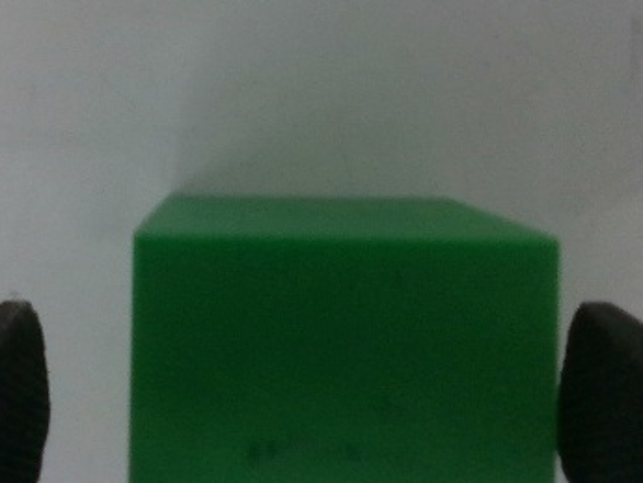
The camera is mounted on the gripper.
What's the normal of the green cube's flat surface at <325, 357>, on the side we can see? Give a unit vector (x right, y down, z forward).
x=0.13, y=0.16, z=-0.98

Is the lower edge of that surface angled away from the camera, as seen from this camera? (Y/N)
Y

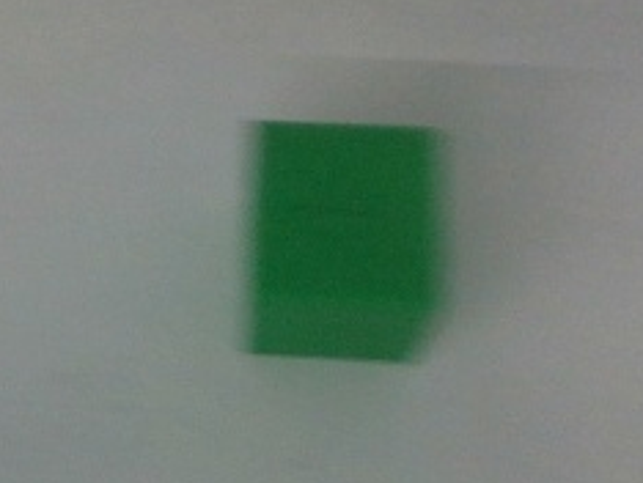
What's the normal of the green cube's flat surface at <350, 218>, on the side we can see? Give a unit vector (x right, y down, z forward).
x=0.11, y=-0.34, z=-0.93

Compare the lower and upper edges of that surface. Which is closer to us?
the lower edge

